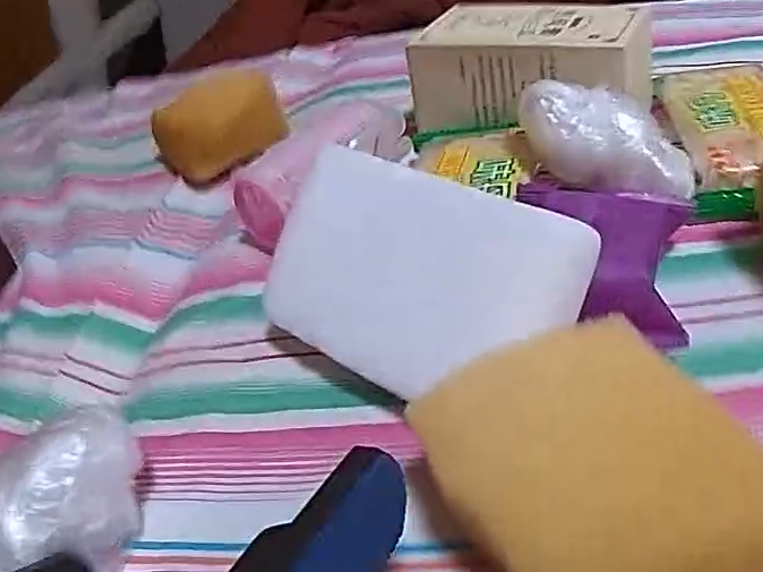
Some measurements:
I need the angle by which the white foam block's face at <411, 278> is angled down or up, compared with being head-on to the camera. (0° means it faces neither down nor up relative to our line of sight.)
13 degrees up.
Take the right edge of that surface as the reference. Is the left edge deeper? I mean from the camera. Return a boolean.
True
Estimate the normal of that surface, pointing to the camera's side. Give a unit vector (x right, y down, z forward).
(-0.62, -0.17, -0.77)
